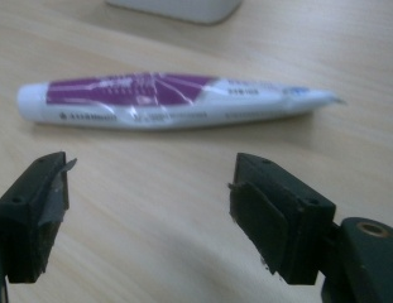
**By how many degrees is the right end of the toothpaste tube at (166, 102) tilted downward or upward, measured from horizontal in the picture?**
Up by 1 deg

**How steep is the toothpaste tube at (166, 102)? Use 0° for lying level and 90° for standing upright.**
2 deg

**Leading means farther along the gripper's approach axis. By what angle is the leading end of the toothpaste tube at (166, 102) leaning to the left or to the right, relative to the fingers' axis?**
Left by 75 deg

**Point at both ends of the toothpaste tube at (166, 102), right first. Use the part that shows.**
(339, 101) and (19, 104)

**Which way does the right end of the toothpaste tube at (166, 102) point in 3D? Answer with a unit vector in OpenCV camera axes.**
(1.00, 0.03, 0.00)

